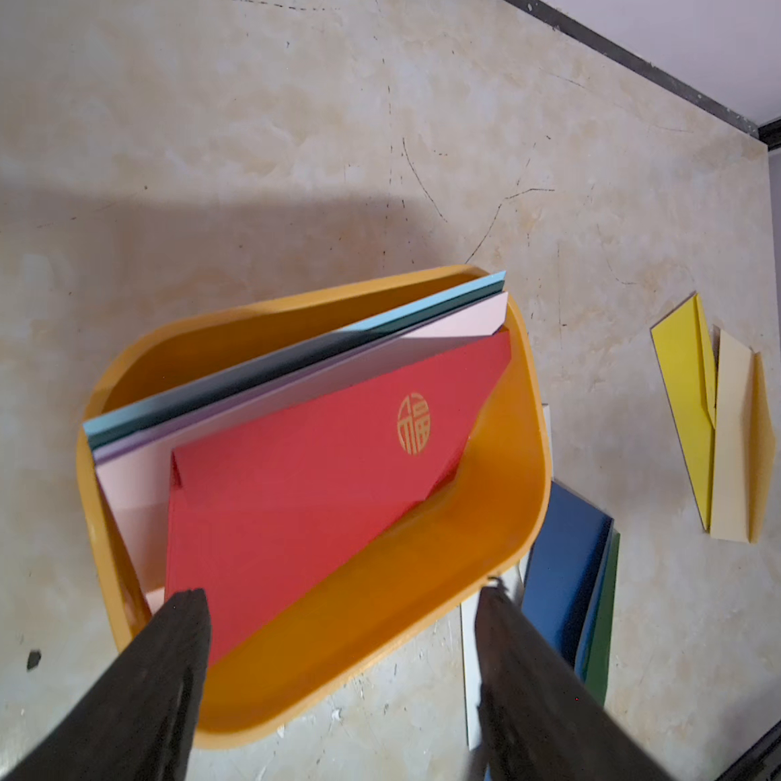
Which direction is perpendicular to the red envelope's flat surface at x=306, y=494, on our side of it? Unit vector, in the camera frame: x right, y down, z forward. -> (0.67, 0.30, -0.68)
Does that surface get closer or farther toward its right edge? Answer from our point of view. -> Farther
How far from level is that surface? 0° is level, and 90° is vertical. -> 19°
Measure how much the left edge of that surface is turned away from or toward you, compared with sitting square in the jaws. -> 35° toward
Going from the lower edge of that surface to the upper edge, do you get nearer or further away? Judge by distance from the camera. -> Nearer
